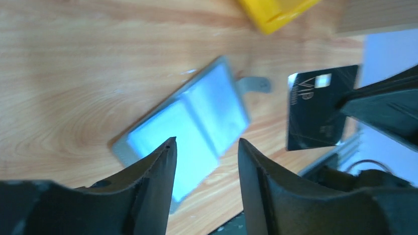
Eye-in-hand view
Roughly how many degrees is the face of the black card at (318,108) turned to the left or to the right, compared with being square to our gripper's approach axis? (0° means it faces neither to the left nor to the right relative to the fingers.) 0°.
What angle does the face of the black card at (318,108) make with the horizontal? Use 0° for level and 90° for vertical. 44°.
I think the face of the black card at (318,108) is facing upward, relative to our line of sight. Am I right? No.
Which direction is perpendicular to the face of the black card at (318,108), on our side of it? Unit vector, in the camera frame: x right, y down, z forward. (0.00, 0.52, -0.85)
